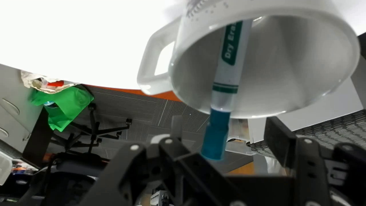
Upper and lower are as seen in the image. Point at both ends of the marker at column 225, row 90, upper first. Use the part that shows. column 241, row 18 and column 210, row 158
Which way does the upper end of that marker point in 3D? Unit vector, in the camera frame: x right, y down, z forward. (0.16, -0.96, -0.24)
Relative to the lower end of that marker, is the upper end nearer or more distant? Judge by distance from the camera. nearer
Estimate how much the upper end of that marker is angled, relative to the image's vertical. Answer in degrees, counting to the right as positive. 12
